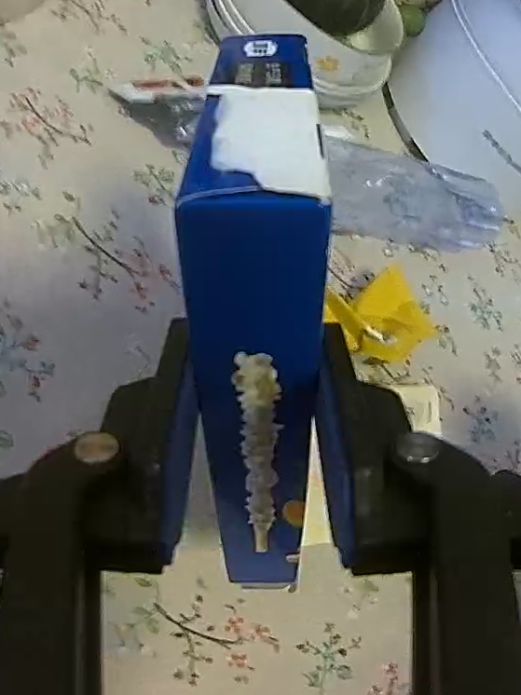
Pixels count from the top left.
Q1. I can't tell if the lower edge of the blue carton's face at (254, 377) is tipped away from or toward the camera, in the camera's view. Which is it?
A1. Away

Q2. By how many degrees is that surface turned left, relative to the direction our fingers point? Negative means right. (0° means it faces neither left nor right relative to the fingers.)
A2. 1

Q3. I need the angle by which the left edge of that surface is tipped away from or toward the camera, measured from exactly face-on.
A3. 1 degree away

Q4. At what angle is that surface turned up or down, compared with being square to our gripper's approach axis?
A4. 14 degrees down

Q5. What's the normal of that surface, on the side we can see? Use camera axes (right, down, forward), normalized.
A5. [-0.01, 0.69, -0.72]

